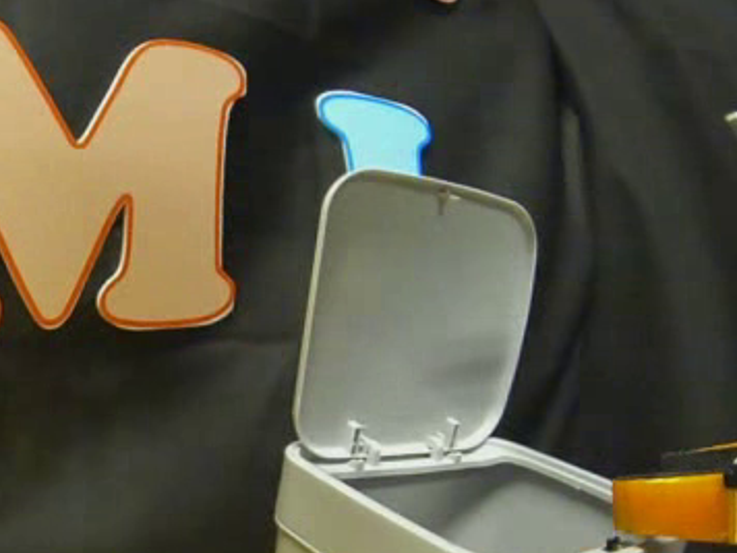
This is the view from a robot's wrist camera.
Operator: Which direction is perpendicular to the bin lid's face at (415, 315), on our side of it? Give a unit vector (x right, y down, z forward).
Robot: [0.59, 0.15, -0.79]
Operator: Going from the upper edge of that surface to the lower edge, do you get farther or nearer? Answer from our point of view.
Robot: farther
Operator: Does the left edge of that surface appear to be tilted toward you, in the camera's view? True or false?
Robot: true
